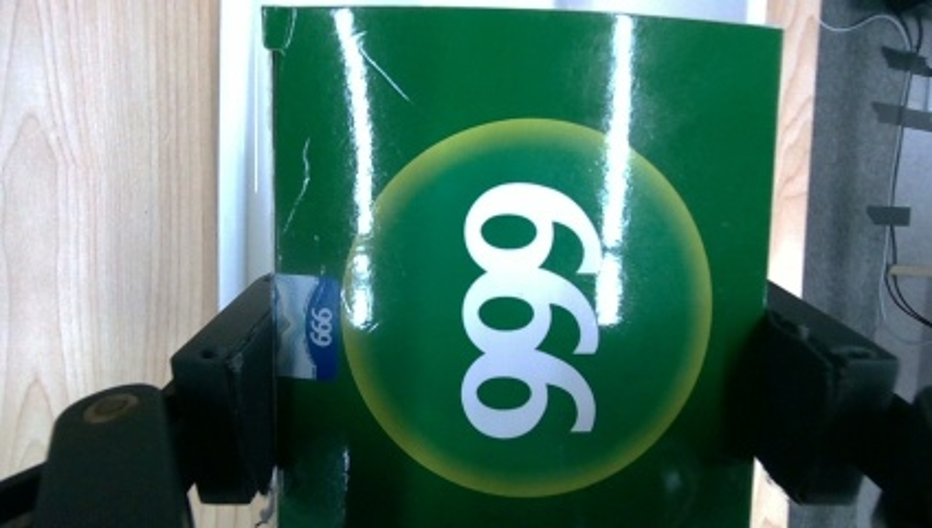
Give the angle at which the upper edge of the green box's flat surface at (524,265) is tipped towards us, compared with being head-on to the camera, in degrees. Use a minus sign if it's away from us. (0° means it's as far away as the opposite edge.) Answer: 6
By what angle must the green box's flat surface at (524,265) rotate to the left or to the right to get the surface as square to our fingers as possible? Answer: turn it 2 deg left
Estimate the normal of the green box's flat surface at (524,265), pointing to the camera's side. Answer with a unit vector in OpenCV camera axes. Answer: x=0.03, y=0.10, z=-0.99
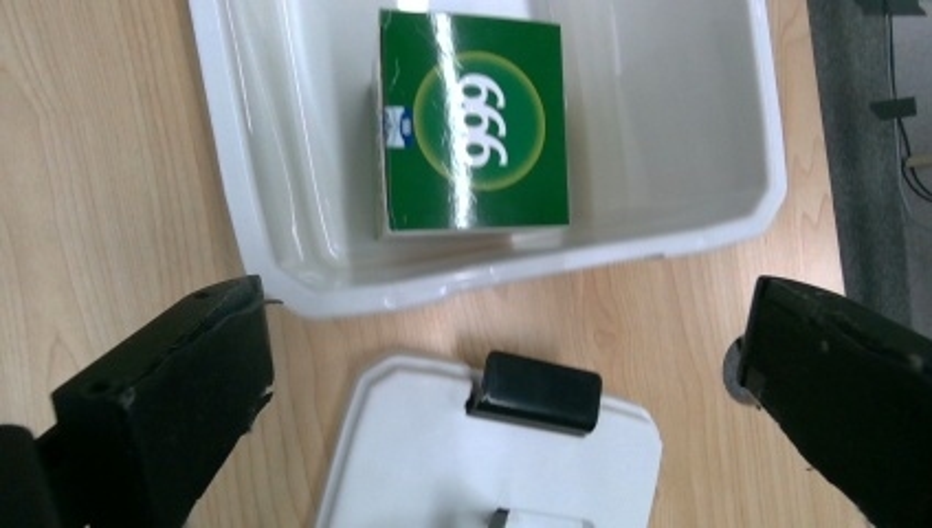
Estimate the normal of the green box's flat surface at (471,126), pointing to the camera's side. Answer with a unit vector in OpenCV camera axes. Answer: x=0.23, y=0.00, z=-0.97
